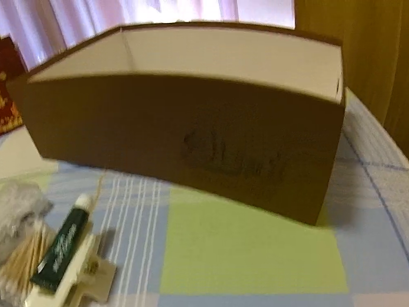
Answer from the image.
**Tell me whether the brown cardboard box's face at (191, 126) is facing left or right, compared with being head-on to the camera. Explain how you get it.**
Normal (right, down, forward): x=-0.39, y=0.55, z=-0.74
Result: Left

